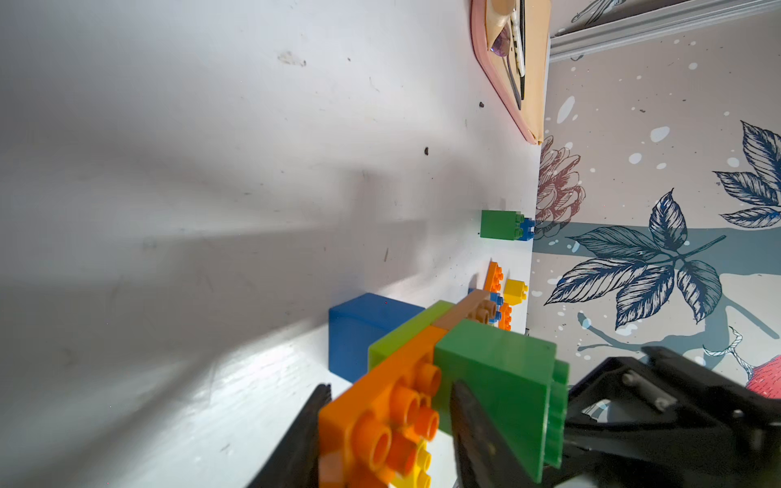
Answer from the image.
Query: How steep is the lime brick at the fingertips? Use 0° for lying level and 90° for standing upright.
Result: 4°
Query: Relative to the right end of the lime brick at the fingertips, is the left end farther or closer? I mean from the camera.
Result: closer
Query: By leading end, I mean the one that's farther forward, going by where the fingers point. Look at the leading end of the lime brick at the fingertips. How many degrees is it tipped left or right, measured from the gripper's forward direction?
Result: 40° right
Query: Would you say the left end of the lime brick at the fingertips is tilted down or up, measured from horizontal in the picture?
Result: down
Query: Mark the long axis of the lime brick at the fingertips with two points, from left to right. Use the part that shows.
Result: (364, 362) and (451, 300)
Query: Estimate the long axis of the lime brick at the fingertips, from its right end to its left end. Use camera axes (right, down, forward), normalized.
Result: x=-0.63, y=0.16, z=-0.76
